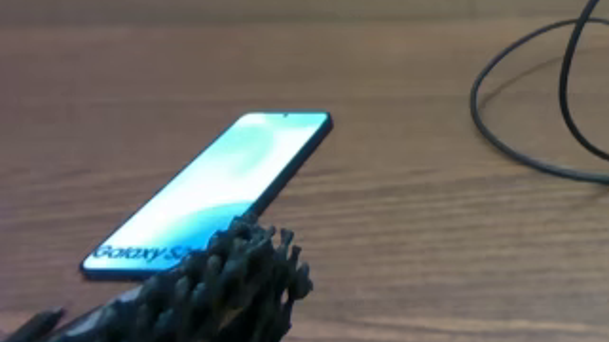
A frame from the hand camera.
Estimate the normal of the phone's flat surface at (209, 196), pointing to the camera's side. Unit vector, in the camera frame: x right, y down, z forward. [-0.29, -0.80, -0.53]
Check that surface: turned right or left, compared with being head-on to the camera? left
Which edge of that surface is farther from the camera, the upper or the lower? upper
